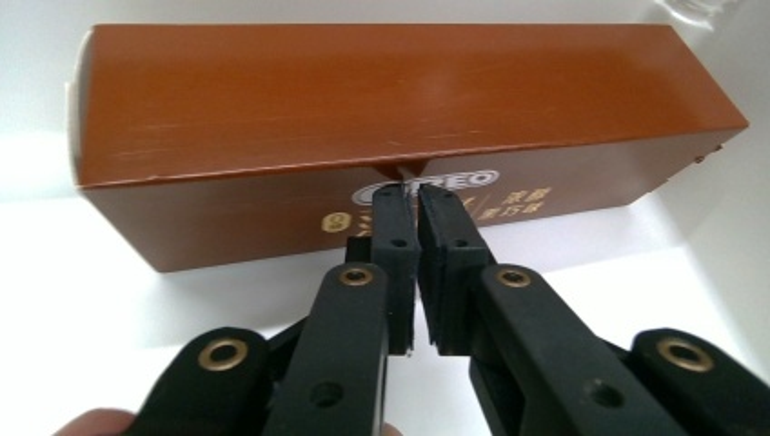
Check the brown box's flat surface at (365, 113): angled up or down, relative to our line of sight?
Up
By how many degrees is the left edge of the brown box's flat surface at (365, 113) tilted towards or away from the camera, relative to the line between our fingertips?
Towards by 11 degrees
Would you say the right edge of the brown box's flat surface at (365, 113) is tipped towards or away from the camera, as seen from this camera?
Away
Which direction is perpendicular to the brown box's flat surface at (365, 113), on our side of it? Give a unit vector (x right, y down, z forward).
x=0.18, y=-0.44, z=-0.88
